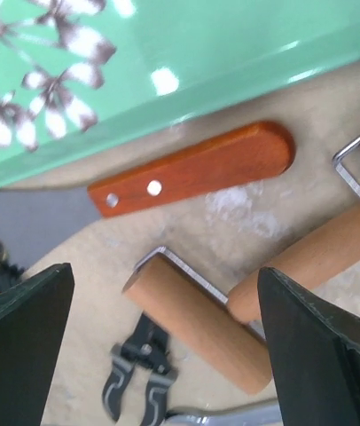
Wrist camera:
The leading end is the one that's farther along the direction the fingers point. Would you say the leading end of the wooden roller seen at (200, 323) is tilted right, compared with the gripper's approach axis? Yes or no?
no

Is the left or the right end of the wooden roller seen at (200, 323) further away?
the right end

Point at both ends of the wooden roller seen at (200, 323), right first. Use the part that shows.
(267, 384) and (139, 267)

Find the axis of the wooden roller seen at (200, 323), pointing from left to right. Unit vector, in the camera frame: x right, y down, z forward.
[0.71, 0.69, 0.15]

